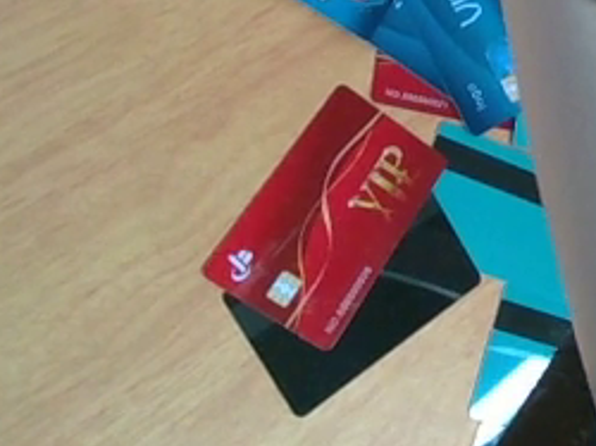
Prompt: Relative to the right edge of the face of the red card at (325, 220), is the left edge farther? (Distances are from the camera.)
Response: No

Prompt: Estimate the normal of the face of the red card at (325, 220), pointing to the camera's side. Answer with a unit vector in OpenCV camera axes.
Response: (0.26, -0.05, -0.96)

